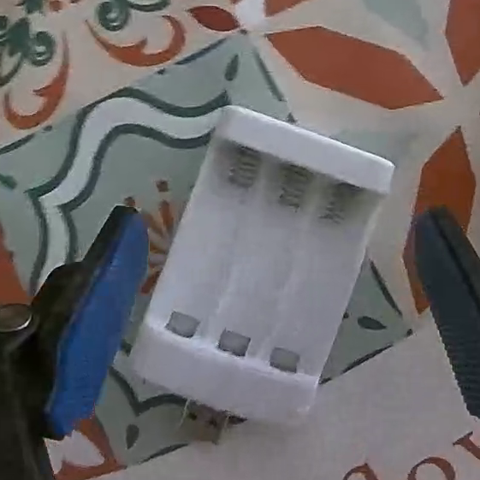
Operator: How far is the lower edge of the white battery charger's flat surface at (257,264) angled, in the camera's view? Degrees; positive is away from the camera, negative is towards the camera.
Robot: 3
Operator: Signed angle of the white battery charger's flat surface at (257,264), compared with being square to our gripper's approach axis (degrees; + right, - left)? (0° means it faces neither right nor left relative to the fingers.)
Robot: 1
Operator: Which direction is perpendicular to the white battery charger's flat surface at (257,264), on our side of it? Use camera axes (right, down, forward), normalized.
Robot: (-0.04, 0.00, -1.00)
